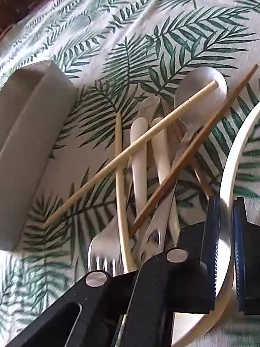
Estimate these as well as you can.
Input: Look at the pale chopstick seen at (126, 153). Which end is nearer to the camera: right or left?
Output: the right end
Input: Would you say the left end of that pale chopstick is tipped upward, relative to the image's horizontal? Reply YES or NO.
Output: NO
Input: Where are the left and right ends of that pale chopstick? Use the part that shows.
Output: (42, 228) and (216, 83)
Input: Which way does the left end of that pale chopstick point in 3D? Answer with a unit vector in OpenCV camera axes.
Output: (-0.74, 0.59, 0.32)
